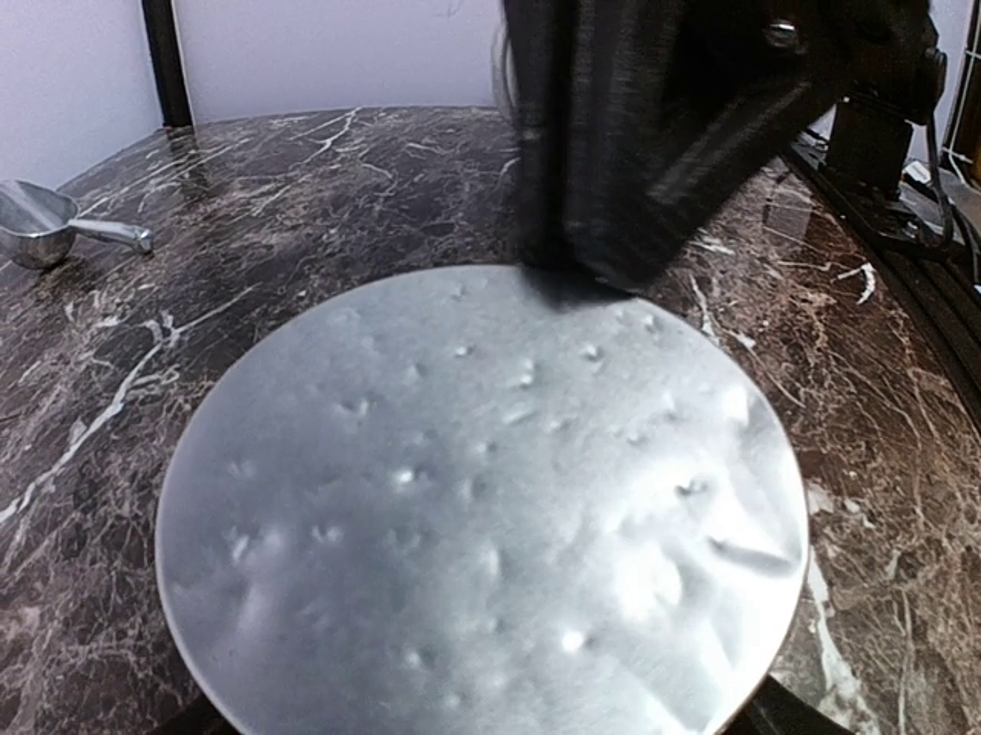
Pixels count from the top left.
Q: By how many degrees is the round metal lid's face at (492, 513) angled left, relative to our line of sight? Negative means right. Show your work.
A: Normal (right, down, forward): [0.00, -0.74, -0.67]
Result: 0
